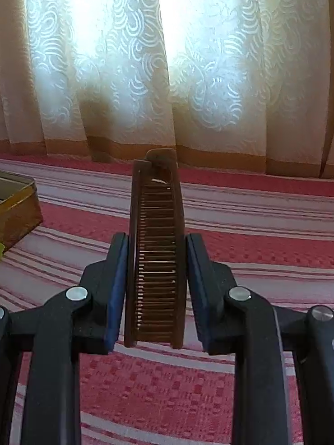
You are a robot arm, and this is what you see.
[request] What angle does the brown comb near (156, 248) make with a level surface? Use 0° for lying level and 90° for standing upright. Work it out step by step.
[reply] Ends: upper (157, 148); lower (154, 348)
Axis, lower to upper (right, down, forward): [-0.01, -0.89, 0.46]
Up: [0.02, -0.84, -0.55]
Result: 29 degrees
